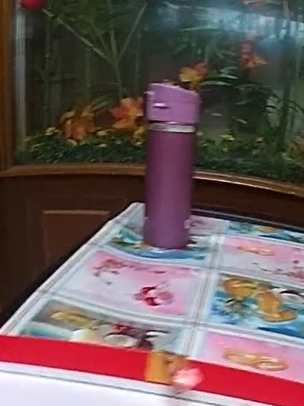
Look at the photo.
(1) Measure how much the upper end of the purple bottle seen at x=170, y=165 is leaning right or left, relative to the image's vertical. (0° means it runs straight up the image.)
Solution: 3° right
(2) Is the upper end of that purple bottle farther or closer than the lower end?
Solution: Closer
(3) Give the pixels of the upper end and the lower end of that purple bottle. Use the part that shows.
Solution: x=174, y=84 and x=165, y=248
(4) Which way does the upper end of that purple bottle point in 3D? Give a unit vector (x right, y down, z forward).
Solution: (0.05, -0.97, -0.24)
